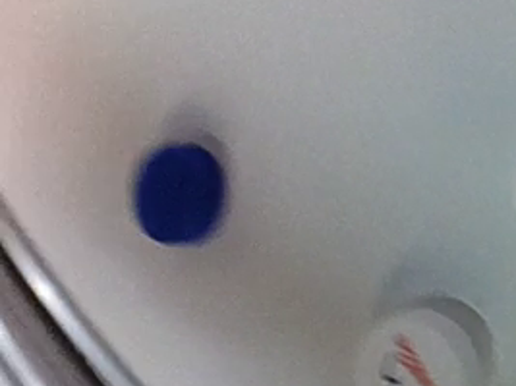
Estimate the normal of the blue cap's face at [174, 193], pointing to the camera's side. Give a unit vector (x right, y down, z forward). (-0.49, 0.06, -0.87)
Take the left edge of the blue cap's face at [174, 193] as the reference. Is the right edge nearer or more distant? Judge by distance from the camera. nearer
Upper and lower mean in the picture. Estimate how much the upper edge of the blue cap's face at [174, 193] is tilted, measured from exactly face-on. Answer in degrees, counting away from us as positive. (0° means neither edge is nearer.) -4
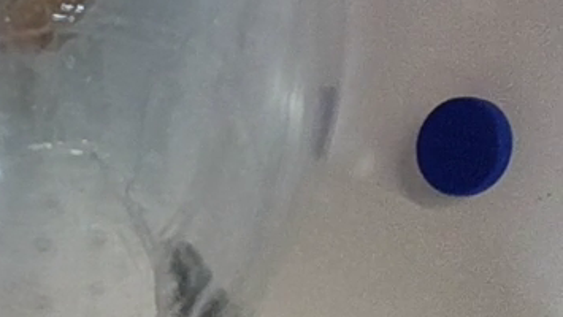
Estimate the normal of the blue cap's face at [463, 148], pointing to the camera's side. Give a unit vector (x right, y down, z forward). (-0.55, -0.09, -0.83)
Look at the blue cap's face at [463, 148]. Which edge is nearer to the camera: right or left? the right edge
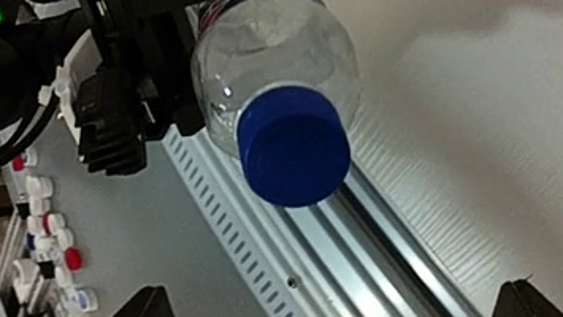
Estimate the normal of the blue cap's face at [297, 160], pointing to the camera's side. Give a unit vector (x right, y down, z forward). (0.03, 0.45, -0.89)
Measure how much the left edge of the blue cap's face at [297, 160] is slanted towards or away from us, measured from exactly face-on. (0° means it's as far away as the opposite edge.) towards us by 4 degrees
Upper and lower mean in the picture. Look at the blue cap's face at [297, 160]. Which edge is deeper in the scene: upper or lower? the lower edge
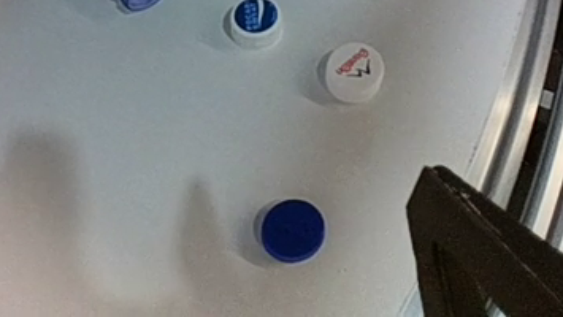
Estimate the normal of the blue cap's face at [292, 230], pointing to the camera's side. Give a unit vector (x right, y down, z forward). (0.03, -0.36, -0.93)
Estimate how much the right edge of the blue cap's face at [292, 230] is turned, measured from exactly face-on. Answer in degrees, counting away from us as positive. 3
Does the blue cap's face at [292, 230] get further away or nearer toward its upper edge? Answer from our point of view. further away
